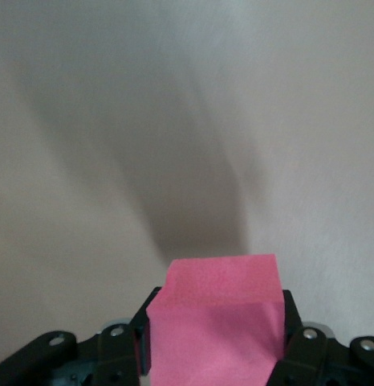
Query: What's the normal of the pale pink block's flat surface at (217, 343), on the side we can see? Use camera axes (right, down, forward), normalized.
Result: (-0.17, 0.09, -0.98)
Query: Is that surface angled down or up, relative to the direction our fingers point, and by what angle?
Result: down by 1 degree
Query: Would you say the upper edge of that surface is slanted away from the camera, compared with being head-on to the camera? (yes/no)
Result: no
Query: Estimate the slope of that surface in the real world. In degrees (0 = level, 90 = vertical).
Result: 4 degrees
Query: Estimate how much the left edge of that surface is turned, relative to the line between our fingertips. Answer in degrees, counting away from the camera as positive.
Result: 0
